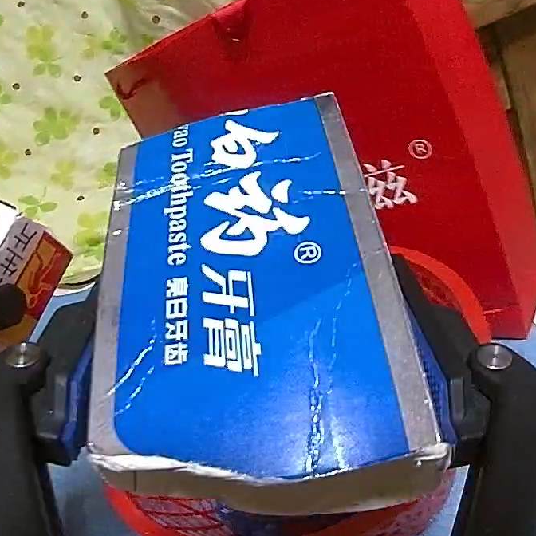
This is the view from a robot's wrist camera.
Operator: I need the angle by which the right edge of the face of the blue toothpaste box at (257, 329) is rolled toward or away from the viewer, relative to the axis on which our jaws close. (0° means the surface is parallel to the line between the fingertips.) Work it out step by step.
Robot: Normal (right, down, forward): x=-0.08, y=-0.57, z=-0.82
Line between the fingertips: x=1.00, y=0.00, z=0.04
Result: Toward the viewer by 6°
